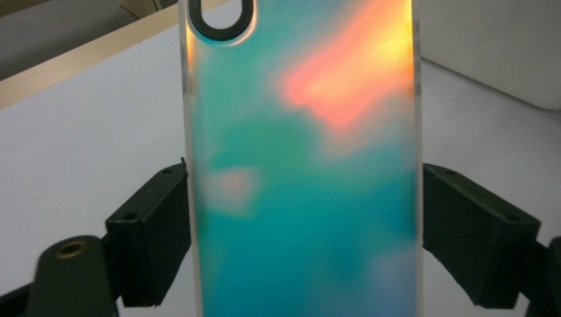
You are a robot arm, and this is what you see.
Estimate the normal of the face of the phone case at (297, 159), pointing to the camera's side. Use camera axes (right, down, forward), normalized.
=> (0.00, 0.04, -1.00)
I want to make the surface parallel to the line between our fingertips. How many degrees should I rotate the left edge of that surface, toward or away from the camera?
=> 0 degrees
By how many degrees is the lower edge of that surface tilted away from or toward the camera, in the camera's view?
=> 3 degrees away
